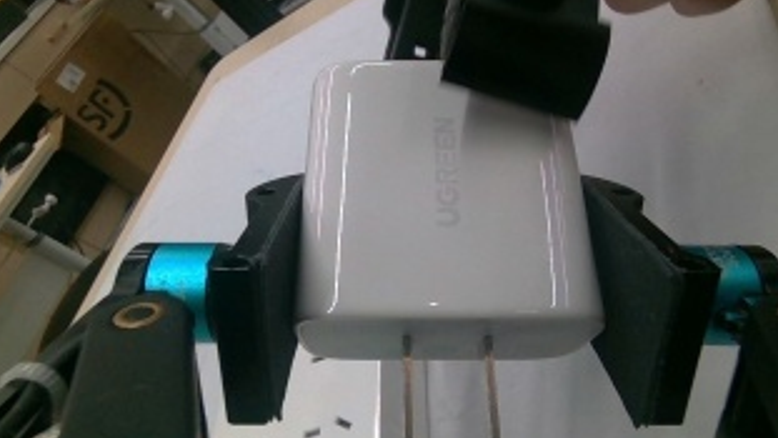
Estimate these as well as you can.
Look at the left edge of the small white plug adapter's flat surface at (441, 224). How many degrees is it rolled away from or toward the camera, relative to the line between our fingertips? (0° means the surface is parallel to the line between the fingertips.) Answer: 2° away from the camera
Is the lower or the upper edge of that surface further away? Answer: The upper edge
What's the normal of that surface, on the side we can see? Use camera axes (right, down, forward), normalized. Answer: x=-0.05, y=-0.44, z=-0.90
